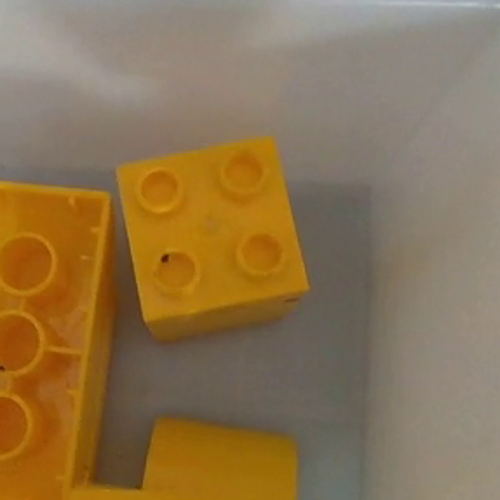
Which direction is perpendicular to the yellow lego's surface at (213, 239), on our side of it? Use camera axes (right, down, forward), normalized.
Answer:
x=0.02, y=-0.26, z=-0.97
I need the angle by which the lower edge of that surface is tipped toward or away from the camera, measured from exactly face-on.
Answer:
16 degrees toward
